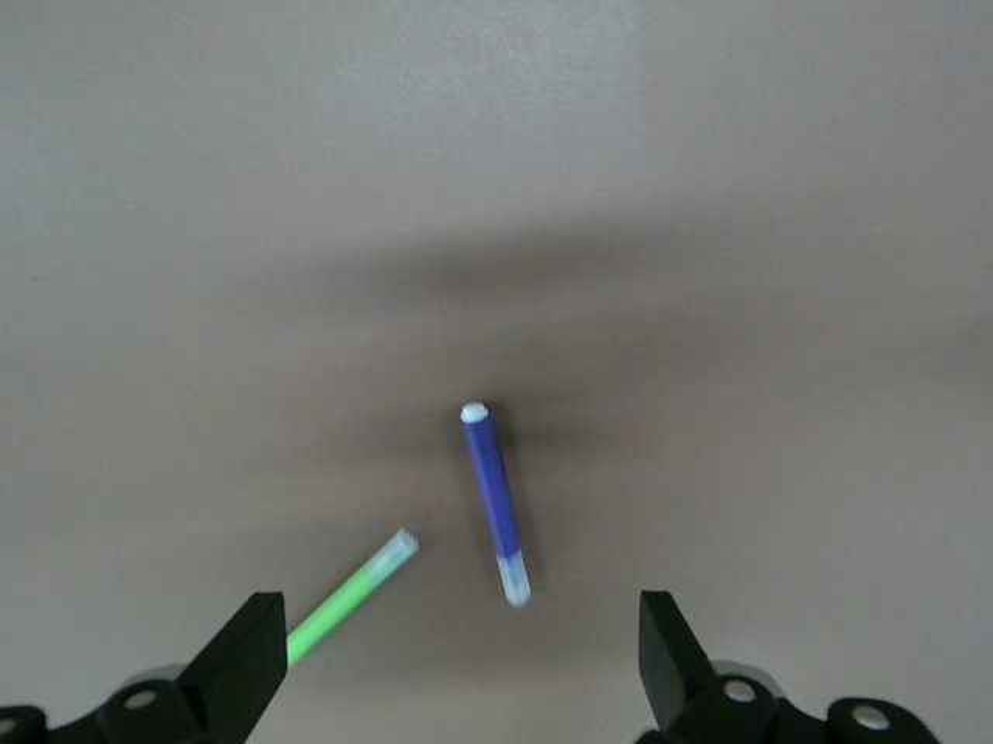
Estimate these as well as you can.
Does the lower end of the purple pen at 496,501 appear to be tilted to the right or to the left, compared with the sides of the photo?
right

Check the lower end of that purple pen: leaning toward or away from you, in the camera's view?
away

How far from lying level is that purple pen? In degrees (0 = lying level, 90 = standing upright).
0 deg

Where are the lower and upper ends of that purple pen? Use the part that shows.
520,606 and 474,402

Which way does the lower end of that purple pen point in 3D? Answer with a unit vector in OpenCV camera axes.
x=0.19, y=0.92, z=0.35

